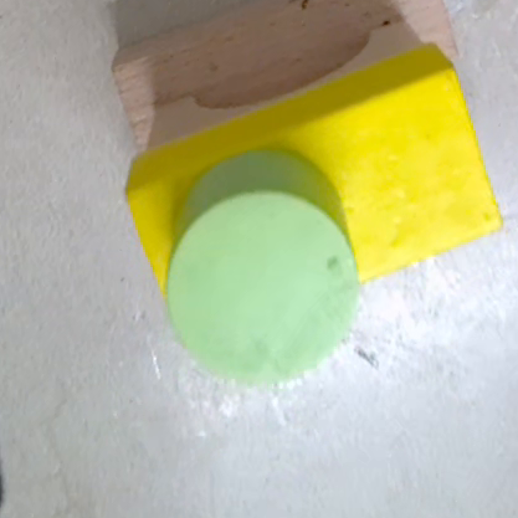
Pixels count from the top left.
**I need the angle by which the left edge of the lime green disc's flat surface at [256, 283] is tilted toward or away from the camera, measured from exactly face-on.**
2° toward

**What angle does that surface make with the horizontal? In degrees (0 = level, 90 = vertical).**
0°

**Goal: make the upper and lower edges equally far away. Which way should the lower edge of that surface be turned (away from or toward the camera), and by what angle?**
turn it 30° toward the camera

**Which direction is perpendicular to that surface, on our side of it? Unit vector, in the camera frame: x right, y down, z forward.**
[0.03, 0.48, -0.88]

